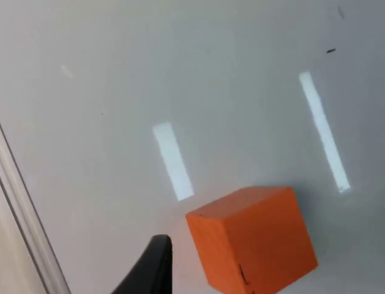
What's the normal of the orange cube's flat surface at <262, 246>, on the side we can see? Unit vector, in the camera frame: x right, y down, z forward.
(0.41, -0.19, -0.89)
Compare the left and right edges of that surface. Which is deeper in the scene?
right
